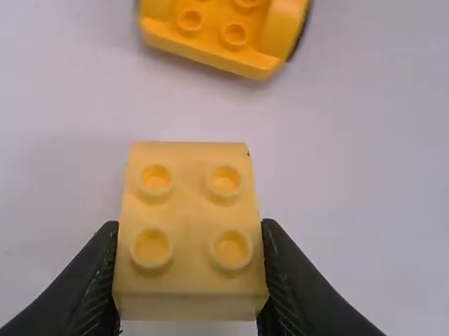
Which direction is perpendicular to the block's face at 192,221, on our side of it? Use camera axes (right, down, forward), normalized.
(0.06, -0.45, -0.89)
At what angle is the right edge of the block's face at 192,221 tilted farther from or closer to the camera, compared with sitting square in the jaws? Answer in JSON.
{"direction": "closer", "degrees": 1}
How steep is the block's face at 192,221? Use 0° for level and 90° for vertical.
16 degrees
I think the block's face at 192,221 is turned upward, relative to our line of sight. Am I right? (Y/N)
Y
